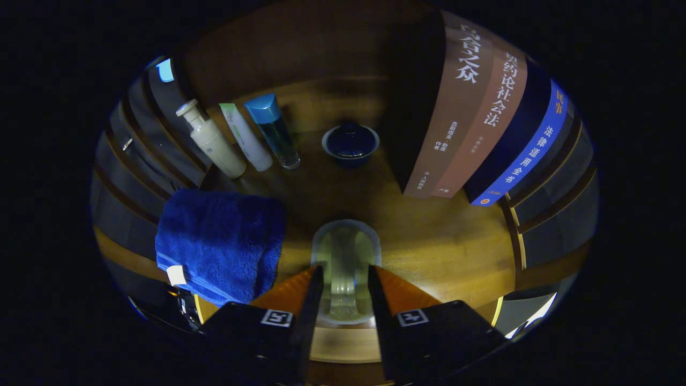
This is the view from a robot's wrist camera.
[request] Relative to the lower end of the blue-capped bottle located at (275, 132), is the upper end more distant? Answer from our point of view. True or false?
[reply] false
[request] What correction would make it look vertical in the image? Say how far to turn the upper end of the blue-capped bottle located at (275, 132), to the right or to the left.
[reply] turn it 26° to the right
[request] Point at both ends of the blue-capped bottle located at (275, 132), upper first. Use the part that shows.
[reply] (258, 96) and (294, 168)
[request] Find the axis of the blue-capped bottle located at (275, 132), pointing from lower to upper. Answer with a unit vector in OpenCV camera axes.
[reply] [-0.06, -0.46, -0.89]
